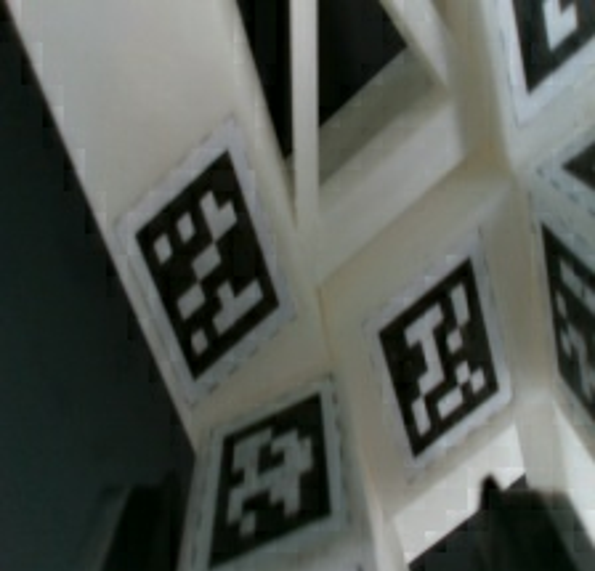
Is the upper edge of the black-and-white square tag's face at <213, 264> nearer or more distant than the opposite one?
Nearer
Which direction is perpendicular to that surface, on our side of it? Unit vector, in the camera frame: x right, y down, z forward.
(0.06, 0.38, -0.92)
